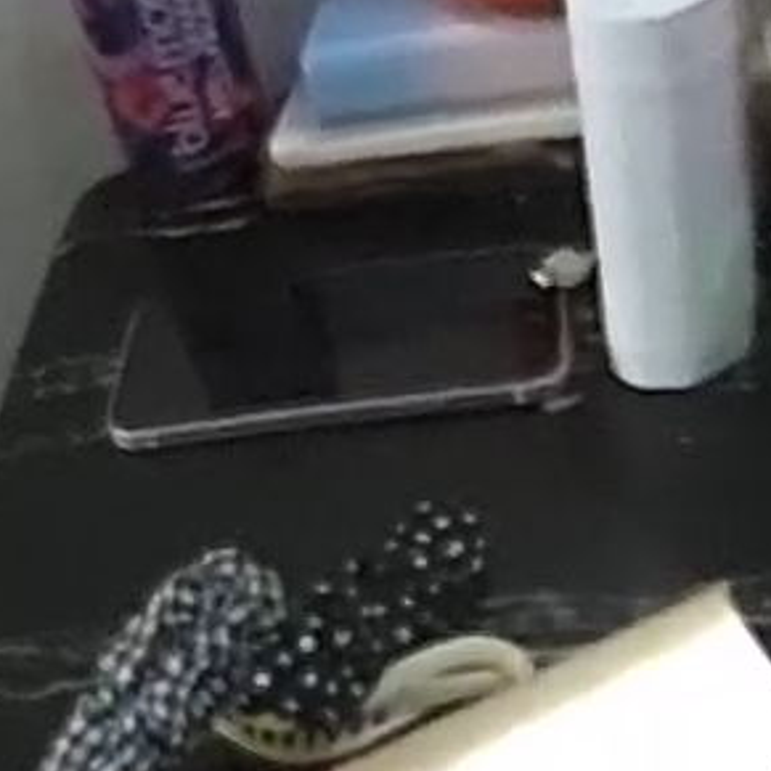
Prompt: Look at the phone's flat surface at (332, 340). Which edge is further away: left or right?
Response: Left.

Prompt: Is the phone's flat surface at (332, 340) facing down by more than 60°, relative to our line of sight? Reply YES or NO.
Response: NO

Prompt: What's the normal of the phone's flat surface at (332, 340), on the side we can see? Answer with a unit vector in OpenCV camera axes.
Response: [-0.18, -0.75, -0.64]

